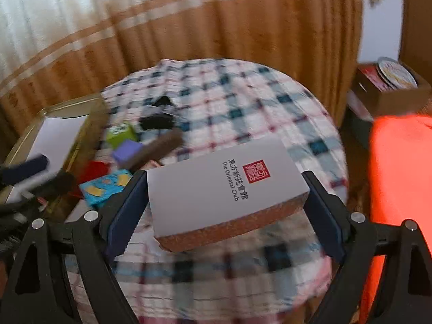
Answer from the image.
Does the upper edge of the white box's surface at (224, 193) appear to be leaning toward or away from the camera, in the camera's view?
Away.
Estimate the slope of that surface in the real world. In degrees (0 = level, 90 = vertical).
11°.
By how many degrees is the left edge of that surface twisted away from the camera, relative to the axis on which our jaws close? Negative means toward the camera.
6
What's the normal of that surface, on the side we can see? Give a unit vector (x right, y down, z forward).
(-0.12, -0.53, -0.84)
